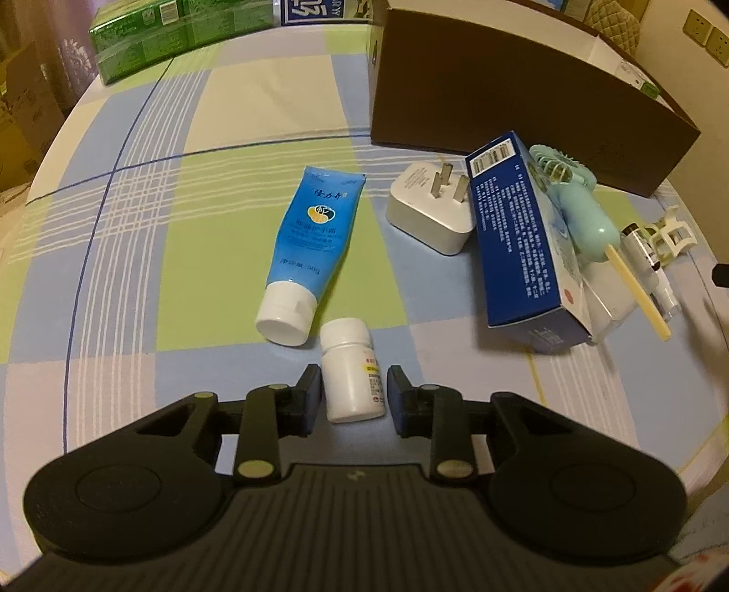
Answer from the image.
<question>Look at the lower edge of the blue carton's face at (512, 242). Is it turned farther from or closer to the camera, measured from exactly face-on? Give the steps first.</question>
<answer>Normal (right, down, forward): x=-0.76, y=-0.32, z=-0.56
Result: Closer.</answer>
